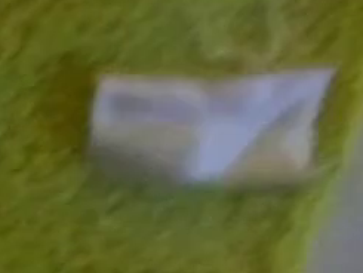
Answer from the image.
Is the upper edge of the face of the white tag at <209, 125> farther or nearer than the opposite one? Nearer.
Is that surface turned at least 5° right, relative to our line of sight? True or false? True.
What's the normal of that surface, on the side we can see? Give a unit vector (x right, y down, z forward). [0.41, 0.26, -0.87]
